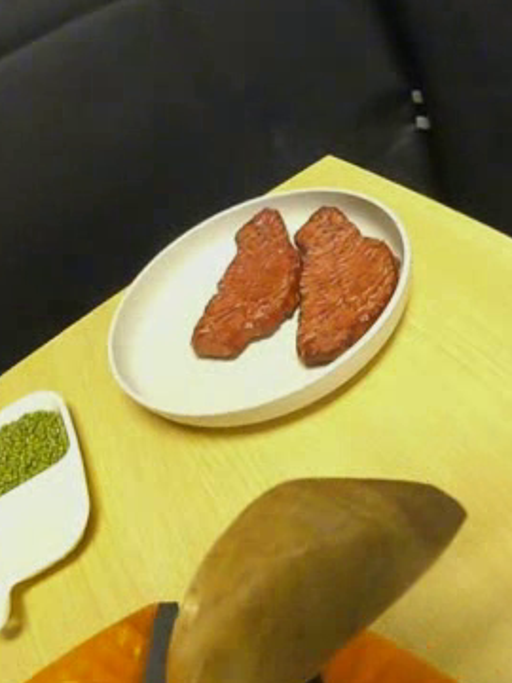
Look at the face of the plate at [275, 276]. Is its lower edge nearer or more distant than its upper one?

Nearer.

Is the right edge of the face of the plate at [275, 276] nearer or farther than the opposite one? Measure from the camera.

Nearer.

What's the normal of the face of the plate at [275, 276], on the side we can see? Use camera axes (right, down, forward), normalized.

(-0.51, -0.59, -0.63)

